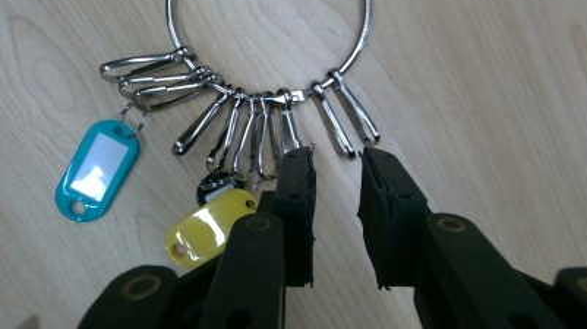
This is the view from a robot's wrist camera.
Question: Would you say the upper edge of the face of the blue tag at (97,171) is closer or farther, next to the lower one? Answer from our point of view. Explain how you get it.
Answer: Normal (right, down, forward): [0.05, 0.14, -0.99]
Result: closer

